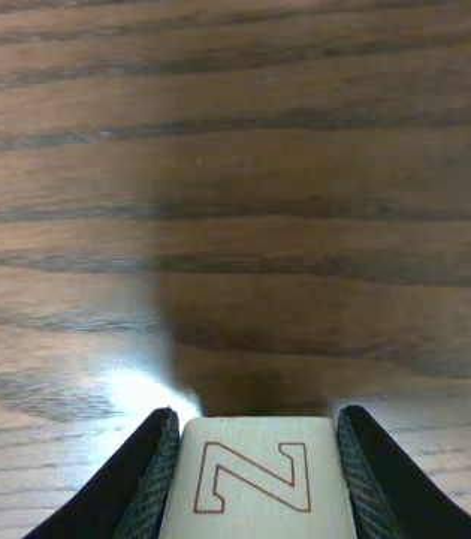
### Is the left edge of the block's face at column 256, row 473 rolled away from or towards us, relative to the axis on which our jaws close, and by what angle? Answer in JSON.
{"direction": "towards", "degrees": 1}

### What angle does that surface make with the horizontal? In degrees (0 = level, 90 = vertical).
77 degrees

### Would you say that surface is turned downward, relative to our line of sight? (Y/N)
N

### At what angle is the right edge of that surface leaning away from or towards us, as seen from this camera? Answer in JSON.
{"direction": "away", "degrees": 2}

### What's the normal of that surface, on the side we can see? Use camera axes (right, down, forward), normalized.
(0.01, -0.91, -0.41)

